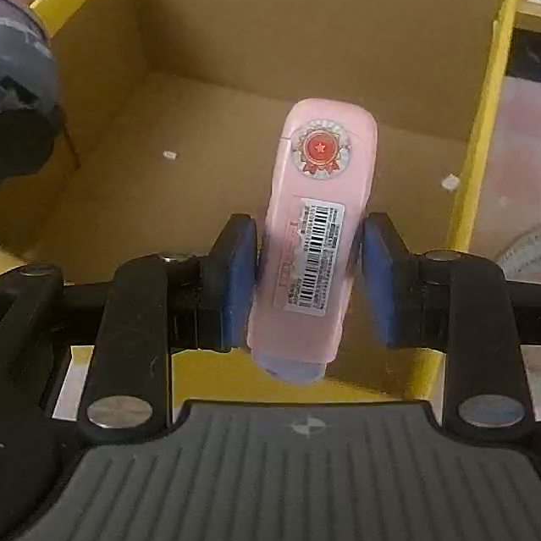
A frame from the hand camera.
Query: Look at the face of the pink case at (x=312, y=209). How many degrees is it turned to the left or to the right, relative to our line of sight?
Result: 3 deg to the left
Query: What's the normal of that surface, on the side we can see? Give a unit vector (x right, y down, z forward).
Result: [-0.12, 0.16, -0.98]
